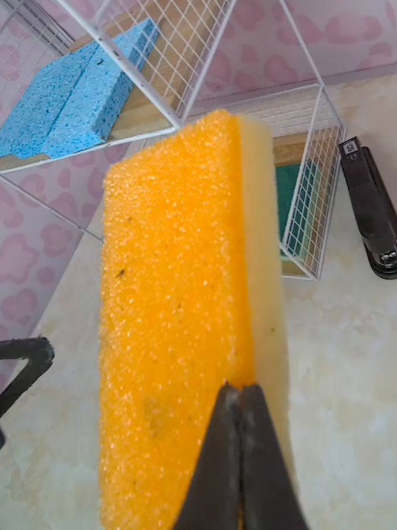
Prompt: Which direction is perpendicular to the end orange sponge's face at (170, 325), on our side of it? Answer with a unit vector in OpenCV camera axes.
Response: (-0.74, -0.03, -0.67)

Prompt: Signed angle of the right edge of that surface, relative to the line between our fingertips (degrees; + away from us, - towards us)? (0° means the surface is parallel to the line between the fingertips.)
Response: -43

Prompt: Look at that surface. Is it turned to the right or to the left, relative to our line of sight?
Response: left

